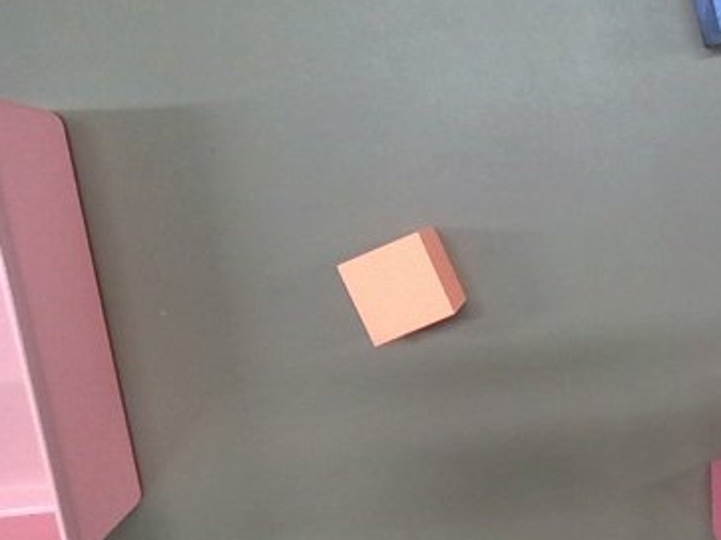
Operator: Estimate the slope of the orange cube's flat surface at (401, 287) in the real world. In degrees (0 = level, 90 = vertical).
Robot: 4 deg
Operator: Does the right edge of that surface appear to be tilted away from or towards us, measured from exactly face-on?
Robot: towards
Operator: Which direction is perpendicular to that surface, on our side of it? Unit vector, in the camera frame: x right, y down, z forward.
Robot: x=-0.24, y=0.07, z=-0.97
